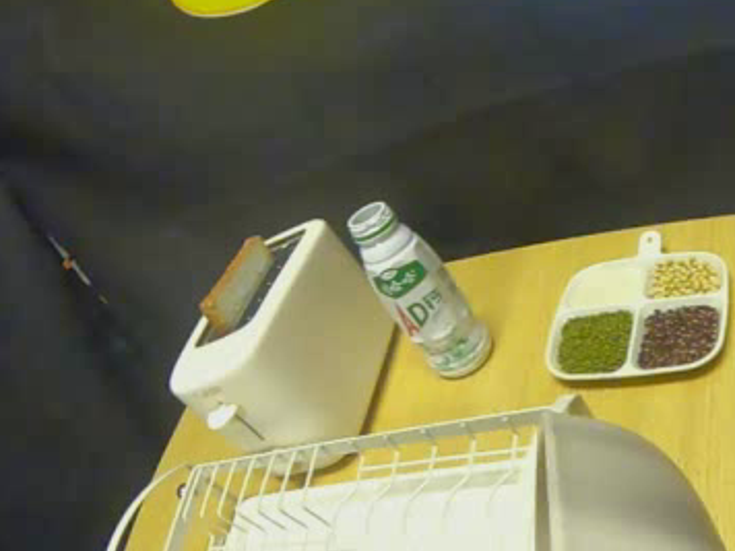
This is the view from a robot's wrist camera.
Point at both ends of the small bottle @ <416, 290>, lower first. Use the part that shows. <475, 371> and <360, 208>
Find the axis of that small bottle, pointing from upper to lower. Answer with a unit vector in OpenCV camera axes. [0.53, 0.77, 0.36]
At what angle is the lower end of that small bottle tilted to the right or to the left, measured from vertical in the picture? 35° to the right
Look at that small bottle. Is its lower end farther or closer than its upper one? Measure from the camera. Farther
